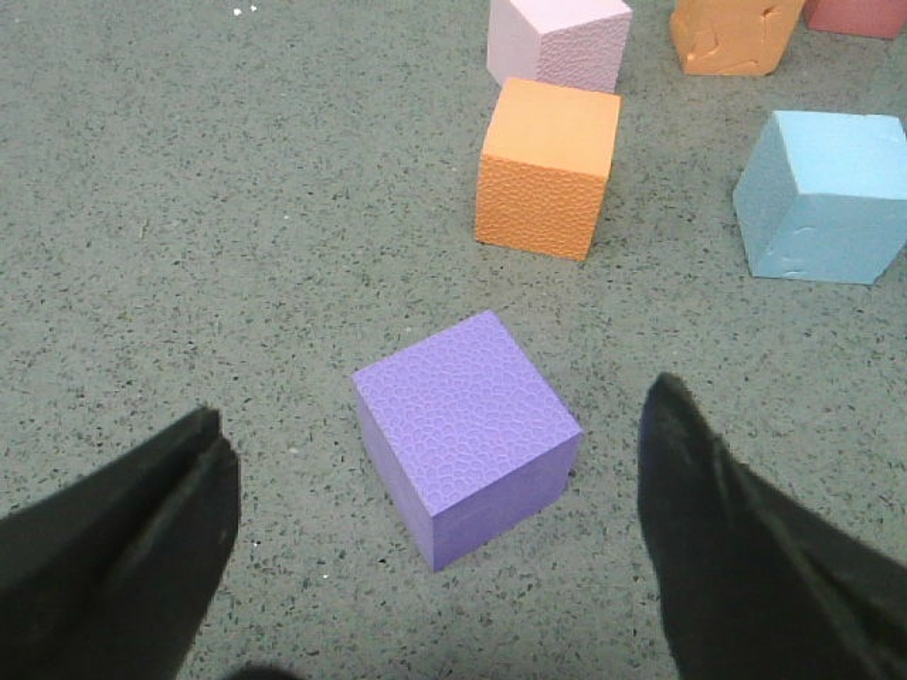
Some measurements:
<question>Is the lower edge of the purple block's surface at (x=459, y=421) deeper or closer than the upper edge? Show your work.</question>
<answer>Normal (right, down, forward): (0.02, -0.56, -0.83)
Result: Closer</answer>
